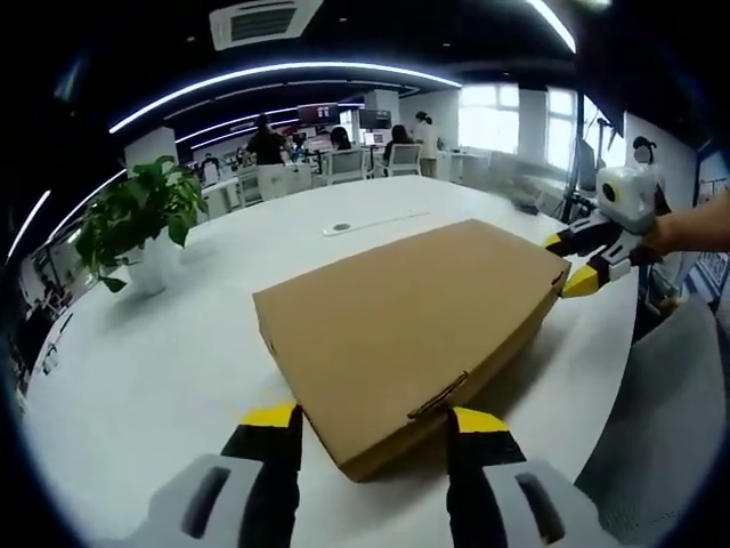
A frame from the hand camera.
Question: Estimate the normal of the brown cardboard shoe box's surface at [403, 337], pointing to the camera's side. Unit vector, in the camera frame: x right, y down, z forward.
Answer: [-0.09, -0.83, -0.55]

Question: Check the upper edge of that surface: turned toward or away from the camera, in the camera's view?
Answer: away

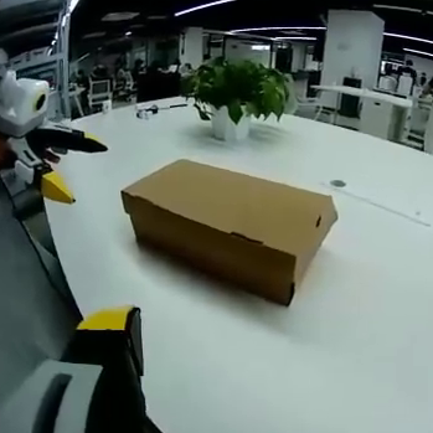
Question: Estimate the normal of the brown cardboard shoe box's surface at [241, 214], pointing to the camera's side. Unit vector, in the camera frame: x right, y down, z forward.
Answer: [-0.06, -0.84, -0.55]

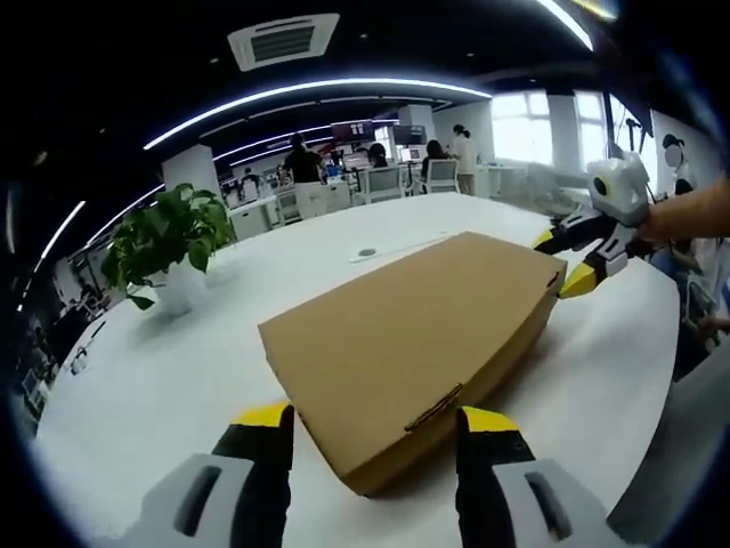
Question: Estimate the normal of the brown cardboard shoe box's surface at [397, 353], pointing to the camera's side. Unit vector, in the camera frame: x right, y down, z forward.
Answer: [-0.16, -0.87, -0.46]

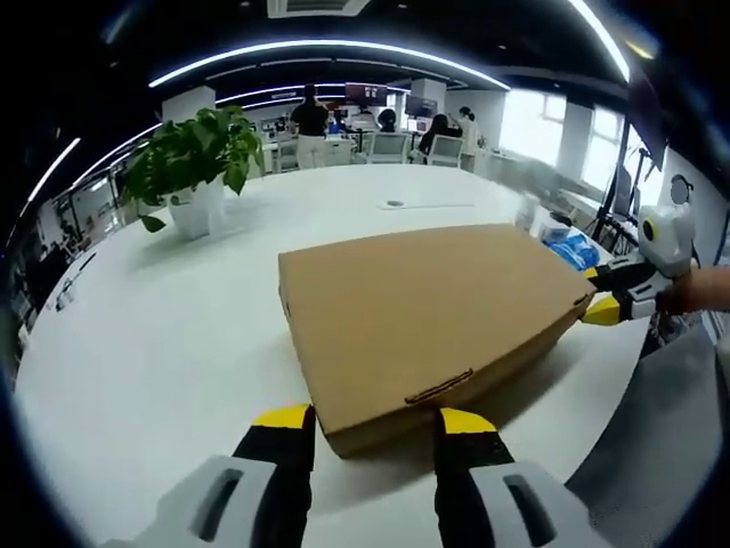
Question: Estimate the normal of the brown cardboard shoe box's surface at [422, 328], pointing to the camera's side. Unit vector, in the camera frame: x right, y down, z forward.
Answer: [0.02, -0.80, -0.60]

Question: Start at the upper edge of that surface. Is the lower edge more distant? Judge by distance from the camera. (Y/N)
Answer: N

